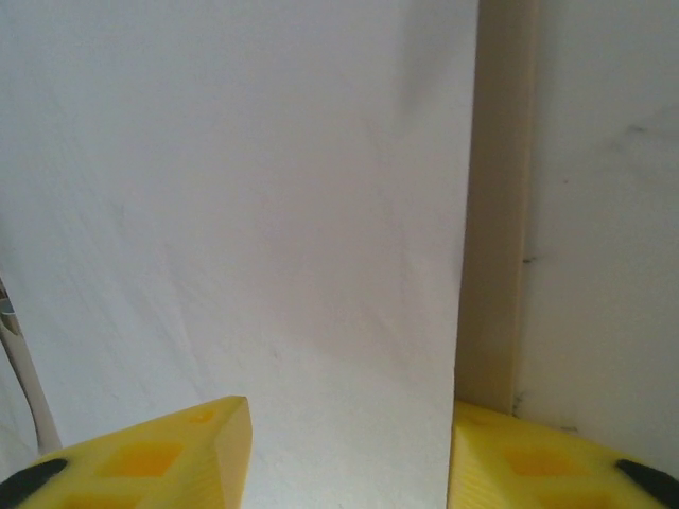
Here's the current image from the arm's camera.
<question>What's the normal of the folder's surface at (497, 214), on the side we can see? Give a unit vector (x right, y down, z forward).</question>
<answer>[-0.50, 0.31, -0.81]</answer>
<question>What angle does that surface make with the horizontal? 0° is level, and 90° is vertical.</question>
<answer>1°</answer>
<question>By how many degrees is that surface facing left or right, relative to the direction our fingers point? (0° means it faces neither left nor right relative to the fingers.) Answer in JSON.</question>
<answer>{"direction": "left", "degrees": 29}</answer>
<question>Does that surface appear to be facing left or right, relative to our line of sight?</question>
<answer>Left</answer>
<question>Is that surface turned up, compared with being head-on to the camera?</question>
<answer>No</answer>
